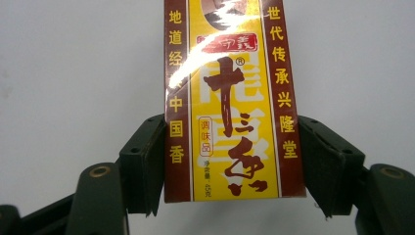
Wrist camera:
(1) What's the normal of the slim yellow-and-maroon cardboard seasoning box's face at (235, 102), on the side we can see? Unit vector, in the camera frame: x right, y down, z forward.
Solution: (-0.02, -0.20, -0.98)
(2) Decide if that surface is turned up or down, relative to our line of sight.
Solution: Up
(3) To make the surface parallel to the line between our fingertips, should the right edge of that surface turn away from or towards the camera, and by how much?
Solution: Turn it 1 deg away from the camera
